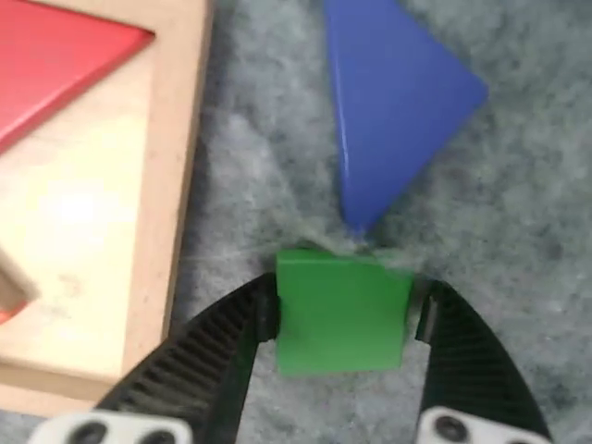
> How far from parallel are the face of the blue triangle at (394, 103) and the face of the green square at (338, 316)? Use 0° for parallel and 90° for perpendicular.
3°
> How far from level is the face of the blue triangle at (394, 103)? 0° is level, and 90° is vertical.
3°
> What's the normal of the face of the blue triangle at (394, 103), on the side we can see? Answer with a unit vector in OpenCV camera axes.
[0.01, 0.33, -0.95]
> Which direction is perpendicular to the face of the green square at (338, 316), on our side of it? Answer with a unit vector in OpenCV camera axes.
[0.02, 0.37, -0.93]
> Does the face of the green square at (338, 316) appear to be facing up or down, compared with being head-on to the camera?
down
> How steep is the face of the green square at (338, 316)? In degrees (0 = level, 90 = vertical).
2°
